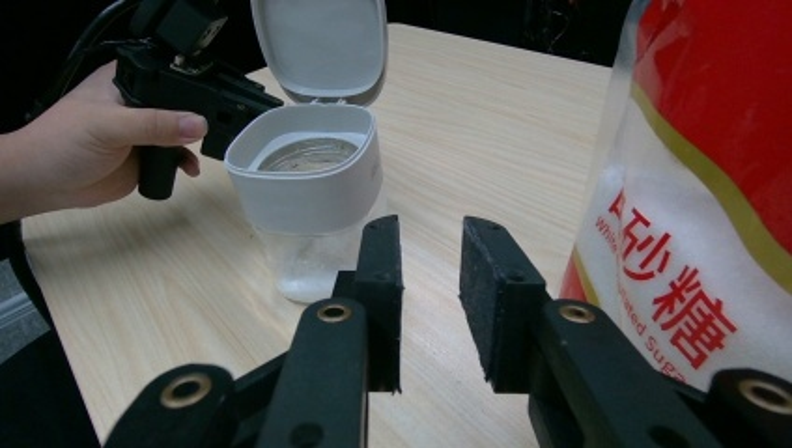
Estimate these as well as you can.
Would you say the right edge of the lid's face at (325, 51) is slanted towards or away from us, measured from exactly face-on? towards
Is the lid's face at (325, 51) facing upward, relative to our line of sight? no
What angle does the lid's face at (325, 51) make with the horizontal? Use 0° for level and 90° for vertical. 81 deg
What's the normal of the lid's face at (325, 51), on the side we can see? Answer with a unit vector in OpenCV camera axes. x=-0.23, y=0.54, z=-0.81
